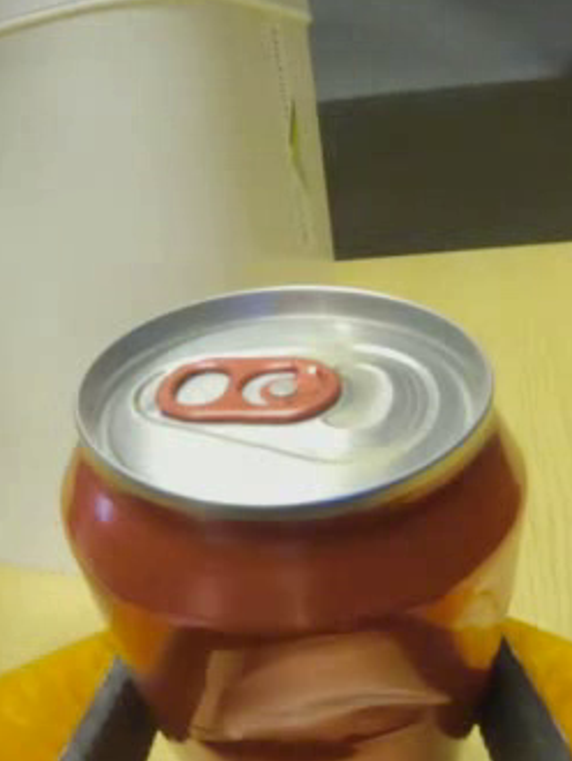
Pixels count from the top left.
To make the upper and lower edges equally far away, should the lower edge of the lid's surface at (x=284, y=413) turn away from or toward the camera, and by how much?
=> Turn it away from the camera by 47 degrees
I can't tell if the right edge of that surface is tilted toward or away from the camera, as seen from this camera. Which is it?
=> Toward the camera
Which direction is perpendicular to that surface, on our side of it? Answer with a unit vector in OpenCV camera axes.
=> x=-0.10, y=-0.76, z=-0.64
